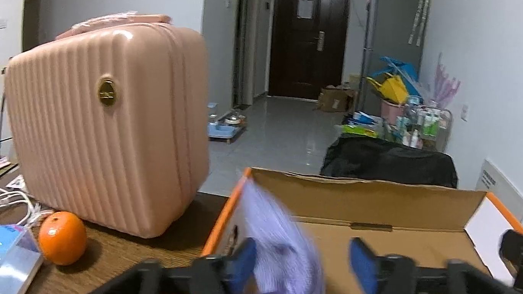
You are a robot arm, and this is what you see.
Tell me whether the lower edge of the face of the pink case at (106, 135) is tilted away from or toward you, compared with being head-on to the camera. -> Away.
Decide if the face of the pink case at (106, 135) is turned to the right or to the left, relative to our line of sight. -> Left.
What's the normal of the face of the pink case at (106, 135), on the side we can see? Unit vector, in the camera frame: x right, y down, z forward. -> [-0.23, 0.35, -0.91]
